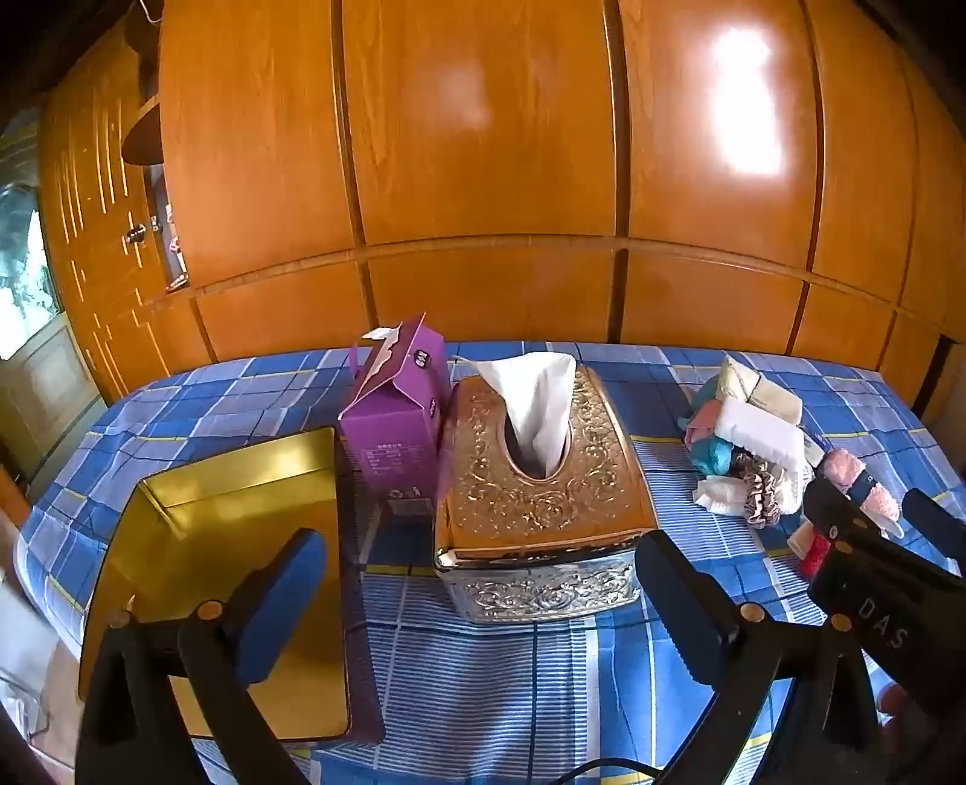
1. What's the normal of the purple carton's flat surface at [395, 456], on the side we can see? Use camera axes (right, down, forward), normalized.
[0.03, 0.56, -0.83]
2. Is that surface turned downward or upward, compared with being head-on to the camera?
down
